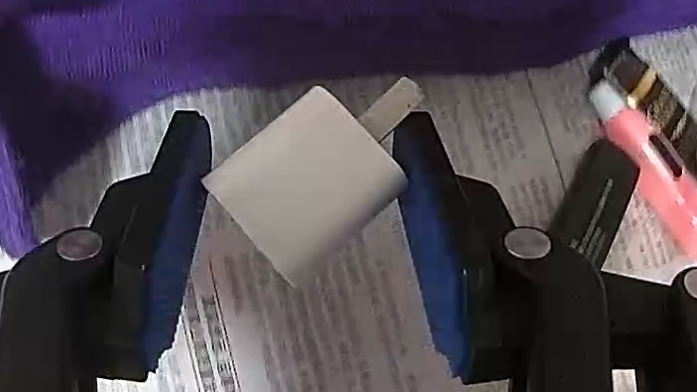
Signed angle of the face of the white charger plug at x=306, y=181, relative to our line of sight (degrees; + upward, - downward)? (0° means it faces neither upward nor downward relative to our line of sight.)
8
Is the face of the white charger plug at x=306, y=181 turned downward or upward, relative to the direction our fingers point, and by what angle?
Upward by 43°.
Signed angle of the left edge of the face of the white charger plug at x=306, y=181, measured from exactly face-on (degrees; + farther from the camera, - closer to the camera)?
0
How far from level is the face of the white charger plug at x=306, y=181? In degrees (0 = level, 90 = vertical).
11°.
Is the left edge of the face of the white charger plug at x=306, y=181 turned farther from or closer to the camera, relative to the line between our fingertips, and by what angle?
Farther from the camera by 1°.
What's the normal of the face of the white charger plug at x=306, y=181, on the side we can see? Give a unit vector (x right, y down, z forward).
[0.07, -0.12, -0.99]
